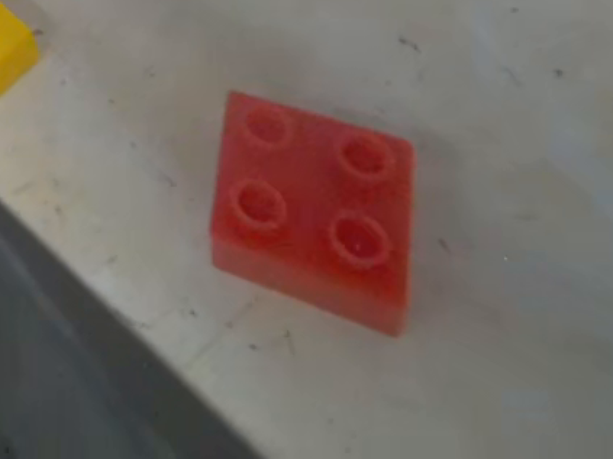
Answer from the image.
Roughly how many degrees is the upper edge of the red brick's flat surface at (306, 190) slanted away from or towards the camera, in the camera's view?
17 degrees away

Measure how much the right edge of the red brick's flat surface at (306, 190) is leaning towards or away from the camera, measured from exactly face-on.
5 degrees away

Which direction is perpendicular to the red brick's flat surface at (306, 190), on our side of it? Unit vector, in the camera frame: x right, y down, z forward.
(0.09, -0.27, -0.96)

